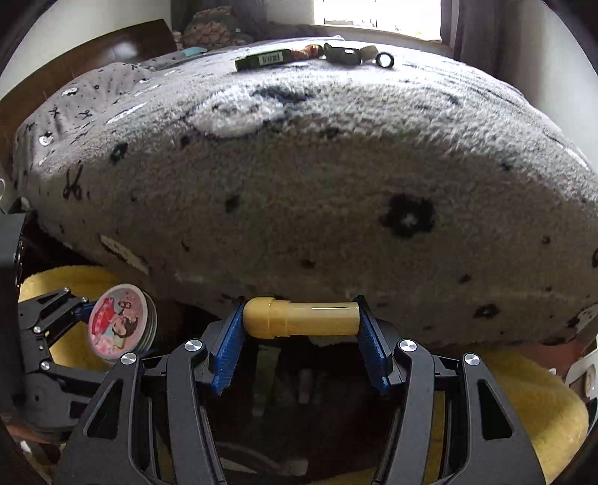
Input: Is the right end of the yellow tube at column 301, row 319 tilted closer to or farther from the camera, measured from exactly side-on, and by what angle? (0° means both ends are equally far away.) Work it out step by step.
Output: Ends: right column 359, row 320; left column 243, row 315
Axis, left to right (right, down, forward): (1.00, 0.04, -0.03)
Result: 1° closer
